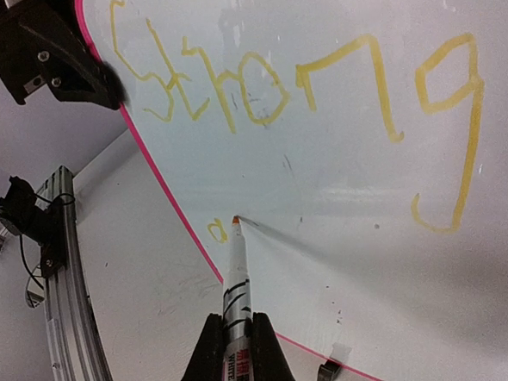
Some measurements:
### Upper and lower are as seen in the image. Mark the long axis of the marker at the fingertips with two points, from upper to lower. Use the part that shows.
(237, 216) and (237, 380)

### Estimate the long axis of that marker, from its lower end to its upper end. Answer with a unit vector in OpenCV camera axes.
x=-0.05, y=-0.49, z=0.87

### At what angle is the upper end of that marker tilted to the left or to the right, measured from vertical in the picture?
0°

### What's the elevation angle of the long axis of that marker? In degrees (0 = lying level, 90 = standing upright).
21°

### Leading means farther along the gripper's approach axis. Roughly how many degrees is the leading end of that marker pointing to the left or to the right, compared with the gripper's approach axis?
0°

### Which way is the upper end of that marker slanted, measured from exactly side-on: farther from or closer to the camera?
farther from the camera

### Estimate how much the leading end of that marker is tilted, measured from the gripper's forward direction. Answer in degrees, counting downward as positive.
0

